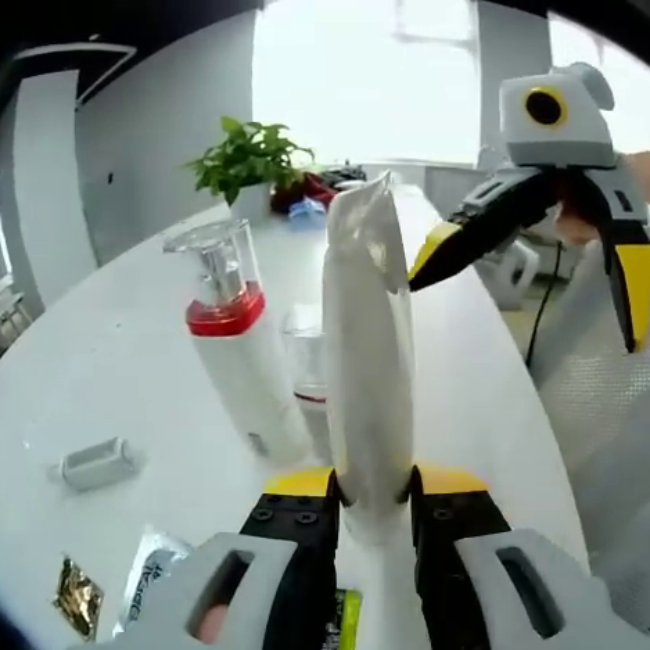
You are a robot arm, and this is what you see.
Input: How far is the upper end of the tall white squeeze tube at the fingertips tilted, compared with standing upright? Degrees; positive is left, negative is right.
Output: 2
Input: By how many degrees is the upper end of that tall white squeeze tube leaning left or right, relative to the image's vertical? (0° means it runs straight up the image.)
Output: left by 3°
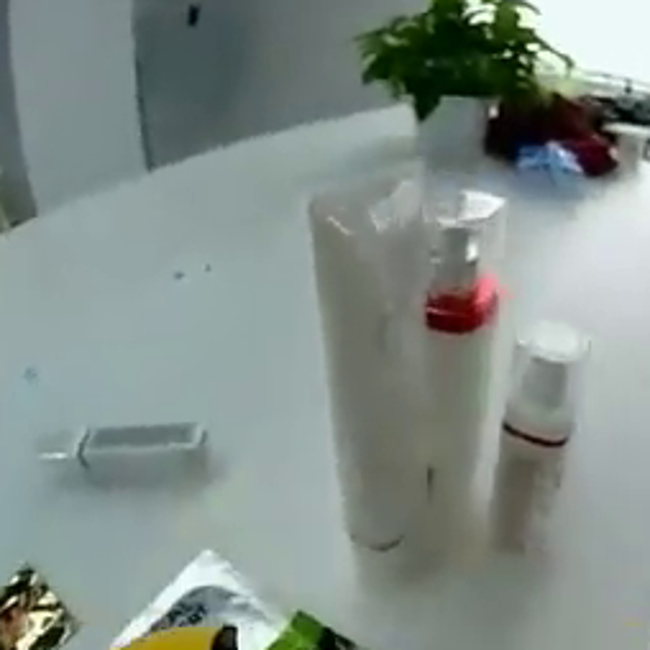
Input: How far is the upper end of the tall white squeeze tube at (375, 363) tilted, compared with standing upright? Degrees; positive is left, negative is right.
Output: 0
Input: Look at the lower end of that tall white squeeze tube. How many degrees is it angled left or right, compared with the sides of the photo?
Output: right by 2°
